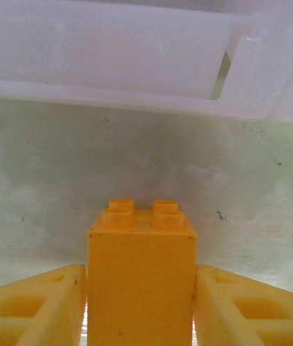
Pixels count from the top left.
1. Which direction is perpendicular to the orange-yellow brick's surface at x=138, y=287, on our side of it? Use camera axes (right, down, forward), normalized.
[-0.01, 0.06, -1.00]
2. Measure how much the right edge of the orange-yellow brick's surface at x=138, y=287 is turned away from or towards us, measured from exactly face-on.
2 degrees towards
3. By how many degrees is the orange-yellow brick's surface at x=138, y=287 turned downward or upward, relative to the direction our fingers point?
26 degrees up
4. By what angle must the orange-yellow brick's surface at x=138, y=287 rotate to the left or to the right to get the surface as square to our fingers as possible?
Turn it 2 degrees right
